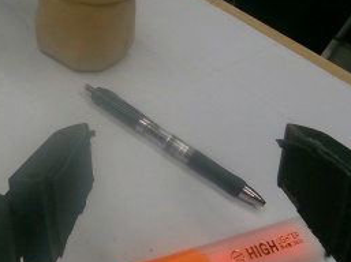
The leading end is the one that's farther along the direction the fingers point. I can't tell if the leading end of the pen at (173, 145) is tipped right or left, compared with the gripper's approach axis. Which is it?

left

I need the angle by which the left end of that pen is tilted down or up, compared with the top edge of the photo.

up by 33 deg

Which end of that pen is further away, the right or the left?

left

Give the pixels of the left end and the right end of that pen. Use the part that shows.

(84, 87) and (264, 205)

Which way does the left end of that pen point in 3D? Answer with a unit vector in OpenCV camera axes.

(-0.81, -0.52, 0.26)

